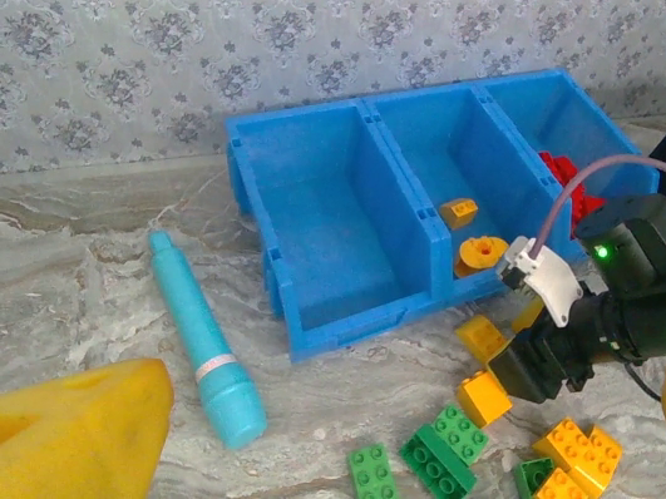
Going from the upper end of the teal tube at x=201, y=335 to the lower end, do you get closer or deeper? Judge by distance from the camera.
Closer.
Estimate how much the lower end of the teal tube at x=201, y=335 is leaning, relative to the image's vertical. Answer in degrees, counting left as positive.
-25
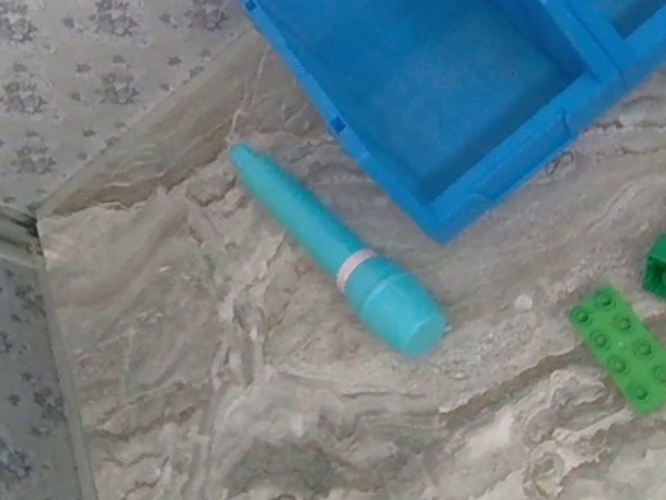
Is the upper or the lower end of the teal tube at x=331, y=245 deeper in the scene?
The upper end.
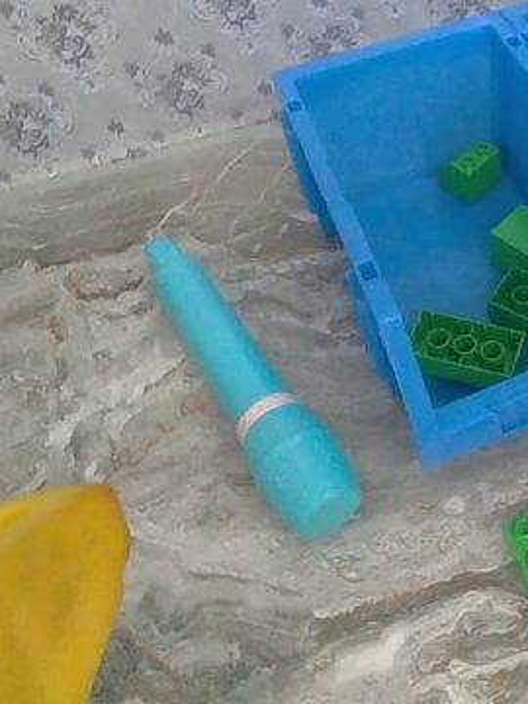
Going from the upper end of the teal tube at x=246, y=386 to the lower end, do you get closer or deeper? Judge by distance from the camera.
Closer.
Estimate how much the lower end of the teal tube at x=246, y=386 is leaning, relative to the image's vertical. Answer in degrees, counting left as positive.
-33
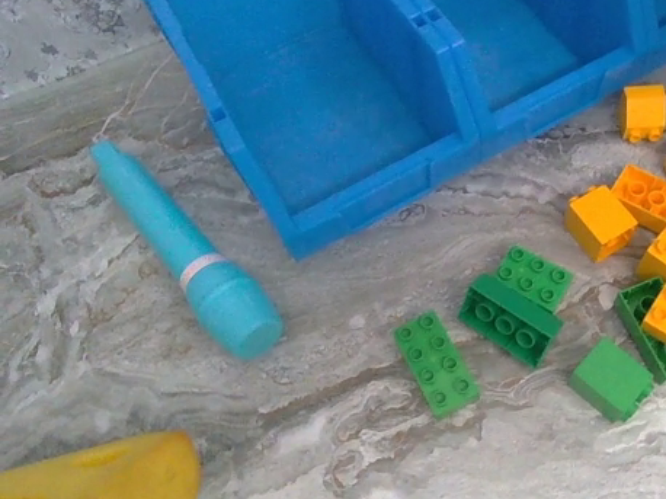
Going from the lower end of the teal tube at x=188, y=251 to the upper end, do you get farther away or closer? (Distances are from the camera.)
Farther away.
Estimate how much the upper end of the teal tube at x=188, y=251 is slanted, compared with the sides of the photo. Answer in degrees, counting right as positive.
-40
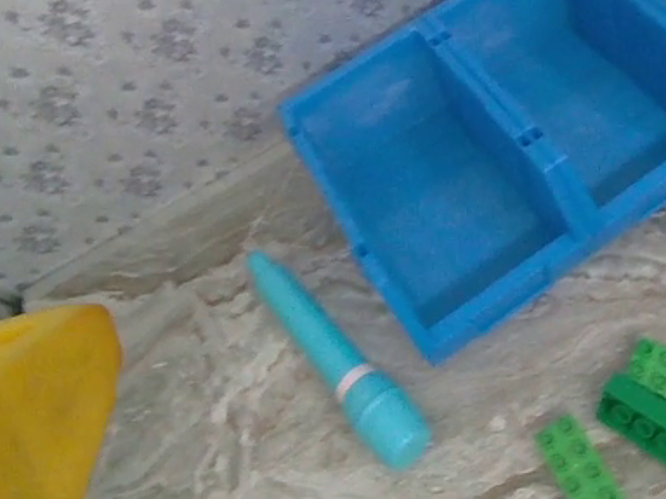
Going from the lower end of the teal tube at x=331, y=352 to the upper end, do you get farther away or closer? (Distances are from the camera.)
Farther away.
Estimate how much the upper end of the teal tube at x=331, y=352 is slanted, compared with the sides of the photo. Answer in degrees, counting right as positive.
-39
